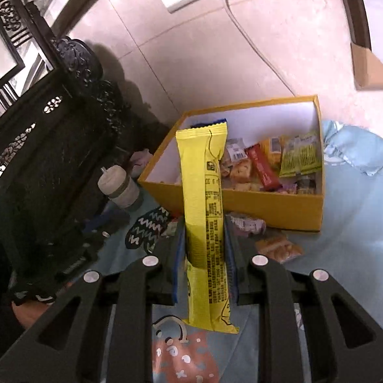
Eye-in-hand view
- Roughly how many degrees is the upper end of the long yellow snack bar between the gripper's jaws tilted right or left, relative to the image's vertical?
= 3° left
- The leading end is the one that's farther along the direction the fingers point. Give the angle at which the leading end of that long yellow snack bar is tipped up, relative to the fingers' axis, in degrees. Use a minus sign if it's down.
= 65
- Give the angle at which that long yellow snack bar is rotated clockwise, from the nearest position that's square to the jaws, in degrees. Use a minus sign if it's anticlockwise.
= -4
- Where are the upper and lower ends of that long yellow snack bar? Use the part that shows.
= x=199, y=123 and x=211, y=335
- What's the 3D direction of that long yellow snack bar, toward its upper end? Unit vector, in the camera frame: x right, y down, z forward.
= (-0.05, -1.00, 0.08)
